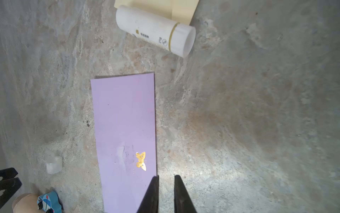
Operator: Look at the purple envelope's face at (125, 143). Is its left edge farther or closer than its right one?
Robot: Farther
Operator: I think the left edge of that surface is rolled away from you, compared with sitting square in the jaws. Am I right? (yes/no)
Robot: Yes
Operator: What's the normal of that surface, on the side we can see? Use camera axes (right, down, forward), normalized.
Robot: x=-0.37, y=0.07, z=-0.93
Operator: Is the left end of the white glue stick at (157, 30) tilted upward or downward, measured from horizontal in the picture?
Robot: Upward
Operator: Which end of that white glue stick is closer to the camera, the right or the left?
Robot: The right end
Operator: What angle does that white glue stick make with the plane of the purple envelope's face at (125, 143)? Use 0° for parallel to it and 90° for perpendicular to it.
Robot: 2 degrees
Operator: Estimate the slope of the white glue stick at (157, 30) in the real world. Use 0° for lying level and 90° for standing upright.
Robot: 2 degrees
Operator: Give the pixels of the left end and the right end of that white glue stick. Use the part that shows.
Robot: (116, 13) and (193, 44)
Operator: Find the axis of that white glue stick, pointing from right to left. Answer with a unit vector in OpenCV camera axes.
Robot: x=-0.81, y=-0.49, z=0.31
